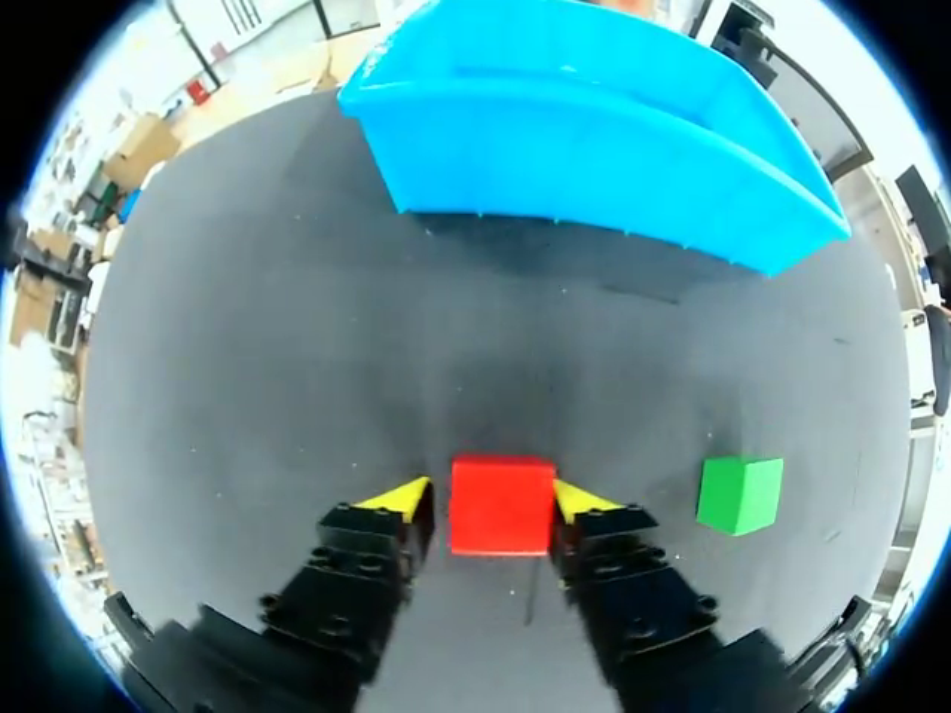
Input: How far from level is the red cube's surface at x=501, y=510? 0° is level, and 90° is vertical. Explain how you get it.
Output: Normal (right, down, forward): x=-0.05, y=-0.21, z=-0.98
Up: x=-0.01, y=-0.19, z=-0.98
Result: 2 degrees
